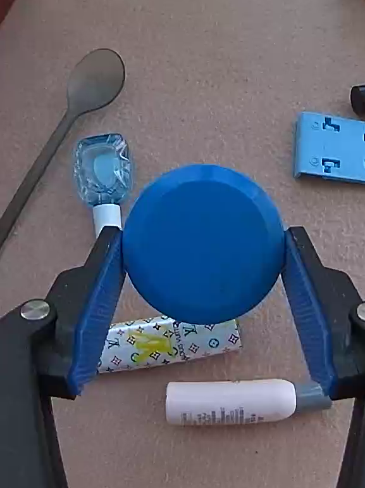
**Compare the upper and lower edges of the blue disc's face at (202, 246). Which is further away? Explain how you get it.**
Normal (right, down, forward): x=-0.05, y=0.16, z=-0.99
Result: Lower

